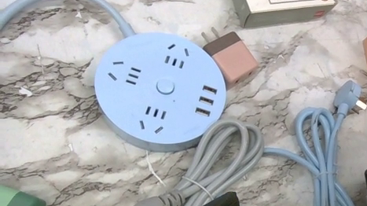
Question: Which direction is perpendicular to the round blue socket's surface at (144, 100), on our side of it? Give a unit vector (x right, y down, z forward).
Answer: [0.08, -0.35, -0.93]

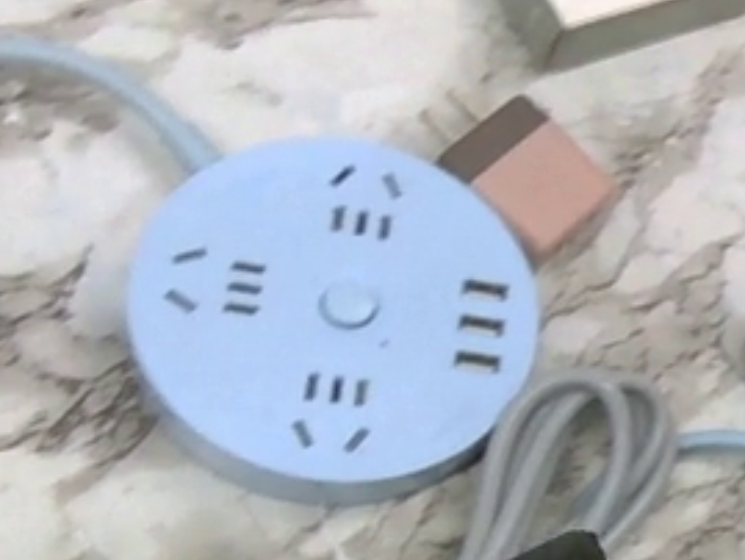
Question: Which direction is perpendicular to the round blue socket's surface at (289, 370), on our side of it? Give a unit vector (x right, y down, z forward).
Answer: [0.10, -0.35, -0.93]

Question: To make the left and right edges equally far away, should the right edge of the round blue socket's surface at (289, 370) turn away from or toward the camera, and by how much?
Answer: turn it toward the camera by 3 degrees

